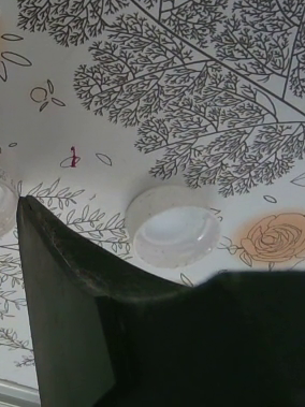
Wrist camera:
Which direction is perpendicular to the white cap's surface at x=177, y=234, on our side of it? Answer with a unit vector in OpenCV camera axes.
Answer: [0.36, 0.64, -0.68]
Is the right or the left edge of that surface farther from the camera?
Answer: Right.
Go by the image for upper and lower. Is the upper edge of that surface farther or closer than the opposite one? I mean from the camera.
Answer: Closer.
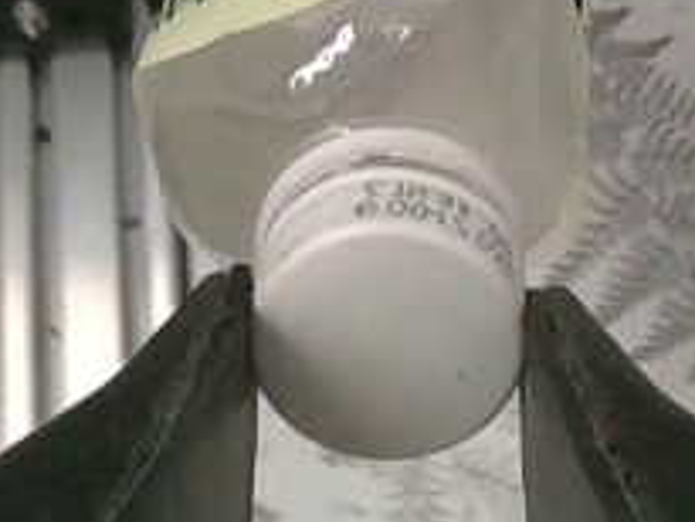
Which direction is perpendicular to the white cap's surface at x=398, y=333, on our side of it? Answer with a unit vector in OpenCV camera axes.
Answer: [-0.05, 0.42, -0.91]
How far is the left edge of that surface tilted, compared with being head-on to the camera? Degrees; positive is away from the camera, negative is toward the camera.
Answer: 1
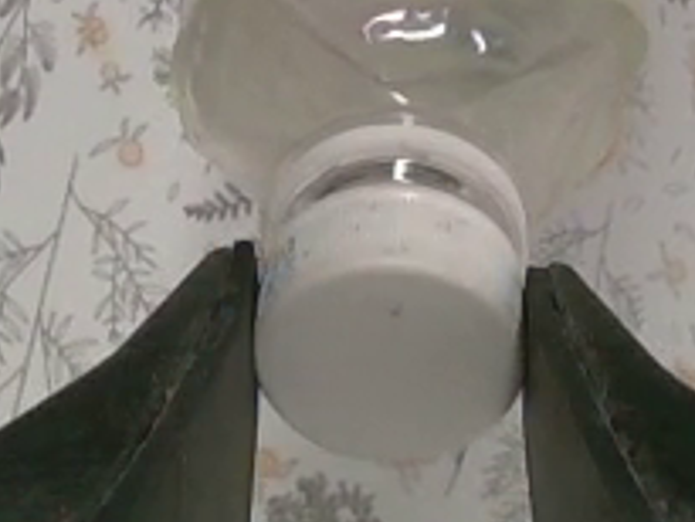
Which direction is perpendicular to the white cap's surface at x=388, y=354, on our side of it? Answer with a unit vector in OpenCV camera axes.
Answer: [-0.05, 0.53, -0.85]
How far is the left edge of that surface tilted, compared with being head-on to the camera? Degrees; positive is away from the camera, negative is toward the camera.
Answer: 1
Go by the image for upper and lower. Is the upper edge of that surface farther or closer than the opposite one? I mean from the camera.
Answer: Closer.
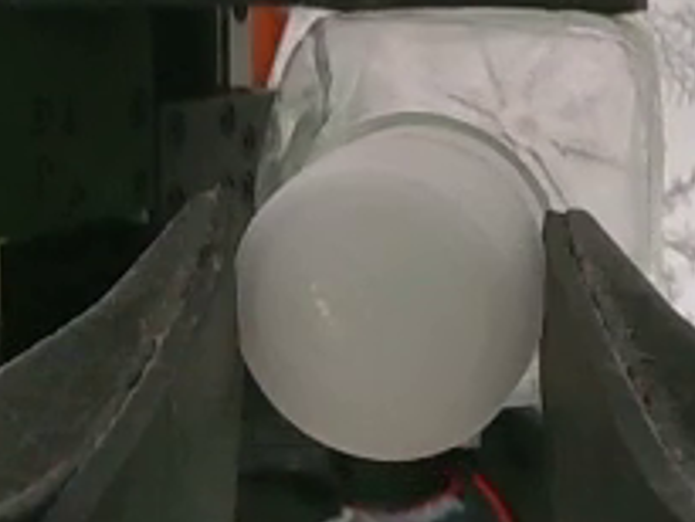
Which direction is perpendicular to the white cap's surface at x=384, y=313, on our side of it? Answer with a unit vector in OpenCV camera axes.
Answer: [-0.05, 0.37, -0.93]
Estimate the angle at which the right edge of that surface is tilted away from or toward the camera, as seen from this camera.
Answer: 1° toward.
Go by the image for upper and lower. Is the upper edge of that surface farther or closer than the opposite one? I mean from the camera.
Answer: Closer.
